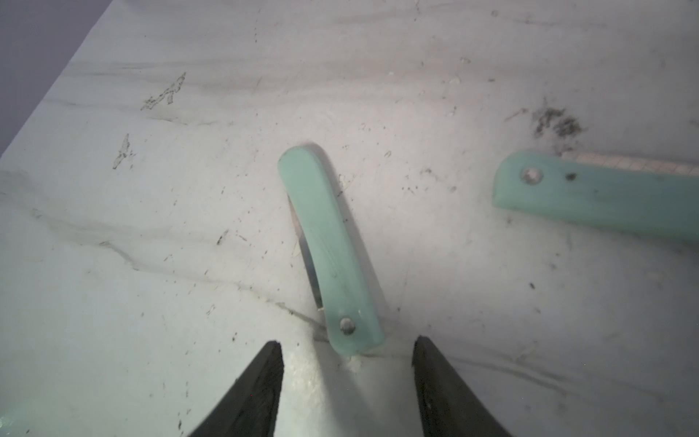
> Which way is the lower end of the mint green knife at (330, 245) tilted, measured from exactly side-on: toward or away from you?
toward
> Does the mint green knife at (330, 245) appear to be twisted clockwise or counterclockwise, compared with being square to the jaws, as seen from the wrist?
CCW
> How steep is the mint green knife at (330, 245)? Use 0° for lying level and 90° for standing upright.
2 deg
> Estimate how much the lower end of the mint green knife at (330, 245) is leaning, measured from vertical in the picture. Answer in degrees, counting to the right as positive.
18
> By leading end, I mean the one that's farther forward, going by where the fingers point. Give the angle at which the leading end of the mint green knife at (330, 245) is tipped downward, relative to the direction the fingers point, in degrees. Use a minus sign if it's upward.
-44
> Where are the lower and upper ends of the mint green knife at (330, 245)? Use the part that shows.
(365, 352) and (297, 145)
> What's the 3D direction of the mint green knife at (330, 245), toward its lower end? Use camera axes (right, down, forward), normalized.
x=0.35, y=0.89, z=-0.29
